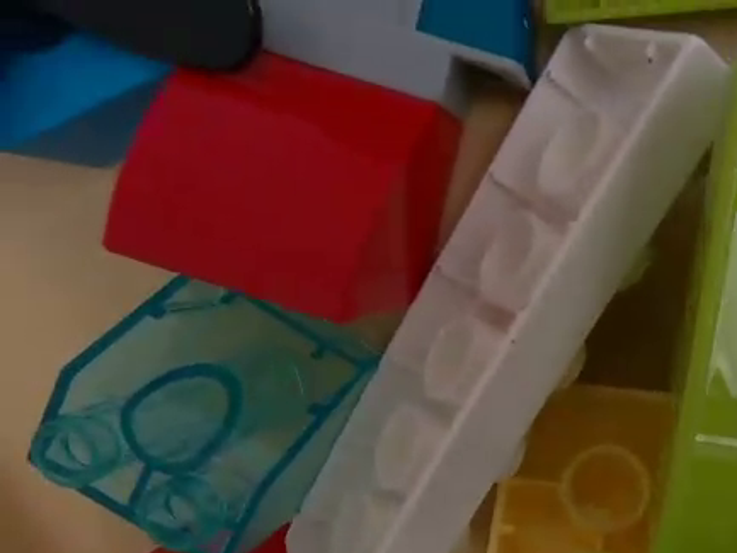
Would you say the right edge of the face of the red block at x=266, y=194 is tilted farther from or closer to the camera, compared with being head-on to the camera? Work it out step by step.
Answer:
Normal (right, down, forward): [-0.36, -0.08, -0.93]
Result: closer to the camera
